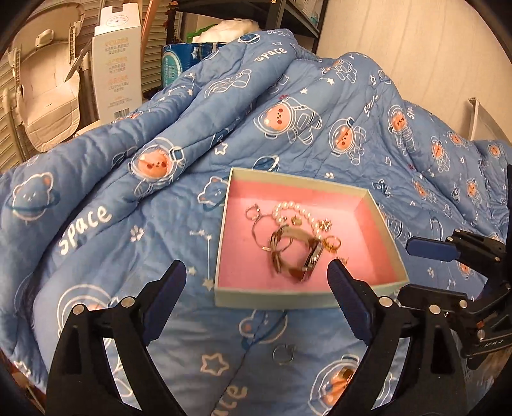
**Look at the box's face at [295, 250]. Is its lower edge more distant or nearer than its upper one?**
nearer

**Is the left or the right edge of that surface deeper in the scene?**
the right edge

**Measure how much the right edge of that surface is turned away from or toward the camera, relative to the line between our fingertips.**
9 deg away from the camera

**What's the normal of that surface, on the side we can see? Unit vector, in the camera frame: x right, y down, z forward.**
x=0.17, y=-0.67, z=-0.72

